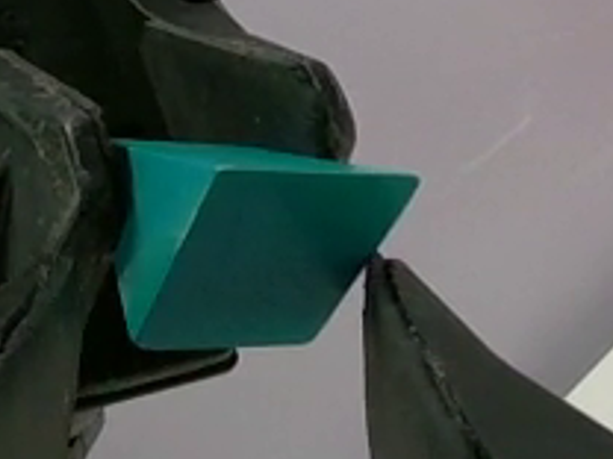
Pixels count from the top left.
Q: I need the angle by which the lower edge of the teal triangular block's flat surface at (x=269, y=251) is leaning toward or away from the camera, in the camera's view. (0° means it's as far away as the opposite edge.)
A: away by 42 deg
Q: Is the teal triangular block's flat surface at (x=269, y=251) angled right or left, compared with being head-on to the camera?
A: right
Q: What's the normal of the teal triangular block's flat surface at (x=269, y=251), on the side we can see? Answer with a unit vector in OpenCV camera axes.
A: x=0.23, y=0.63, z=-0.74
